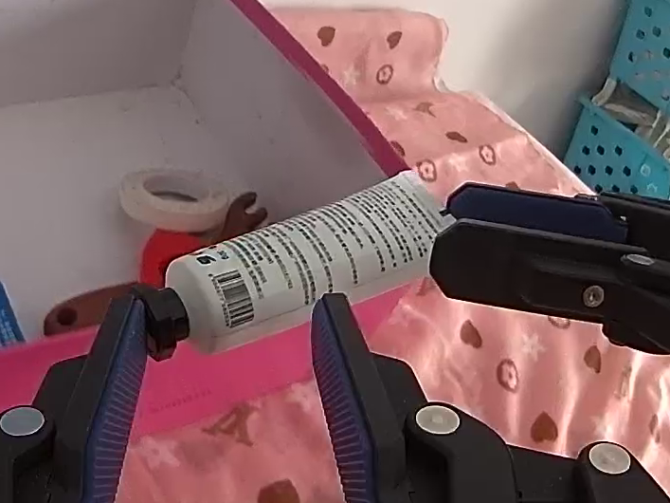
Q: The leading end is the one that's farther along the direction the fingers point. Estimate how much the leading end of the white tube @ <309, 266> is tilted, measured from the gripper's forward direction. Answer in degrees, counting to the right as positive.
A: 58
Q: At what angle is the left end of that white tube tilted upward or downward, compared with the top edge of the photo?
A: 23 deg downward
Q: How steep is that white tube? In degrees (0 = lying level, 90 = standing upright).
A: 3 deg
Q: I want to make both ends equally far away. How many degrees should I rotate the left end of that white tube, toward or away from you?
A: turn it 36 deg away from me
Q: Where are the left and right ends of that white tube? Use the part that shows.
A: <171, 320> and <446, 206>
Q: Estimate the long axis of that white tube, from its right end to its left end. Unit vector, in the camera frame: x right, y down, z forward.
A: [-0.74, 0.31, -0.59]
